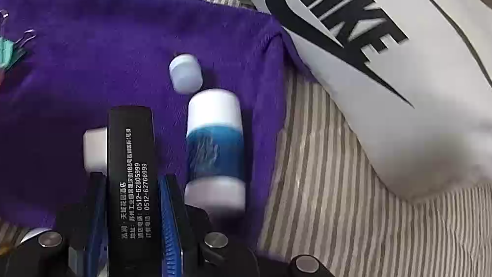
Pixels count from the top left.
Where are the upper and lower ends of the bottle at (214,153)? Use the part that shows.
(212,89) and (214,218)

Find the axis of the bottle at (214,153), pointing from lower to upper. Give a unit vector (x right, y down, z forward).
(-0.08, -0.88, 0.48)

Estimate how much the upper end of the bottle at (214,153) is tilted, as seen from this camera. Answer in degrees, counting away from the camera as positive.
27

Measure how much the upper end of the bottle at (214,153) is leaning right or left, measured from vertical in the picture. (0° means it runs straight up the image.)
1 degree left

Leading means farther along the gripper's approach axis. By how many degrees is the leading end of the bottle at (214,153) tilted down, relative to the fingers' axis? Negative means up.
-40

